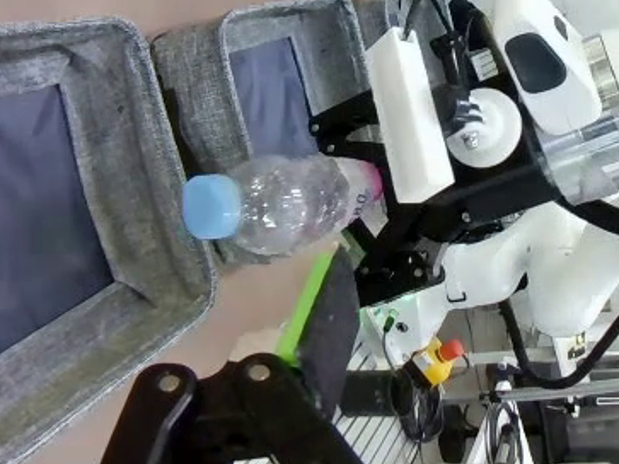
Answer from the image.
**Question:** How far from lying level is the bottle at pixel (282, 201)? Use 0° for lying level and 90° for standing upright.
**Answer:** 19°

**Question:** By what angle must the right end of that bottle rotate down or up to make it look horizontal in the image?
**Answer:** turn it 11° down

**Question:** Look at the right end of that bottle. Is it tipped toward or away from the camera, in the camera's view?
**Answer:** away

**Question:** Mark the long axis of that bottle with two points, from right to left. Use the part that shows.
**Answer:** (380, 182) and (183, 219)

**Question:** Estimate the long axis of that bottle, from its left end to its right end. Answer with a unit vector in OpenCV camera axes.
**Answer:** x=0.78, y=-0.19, z=0.60

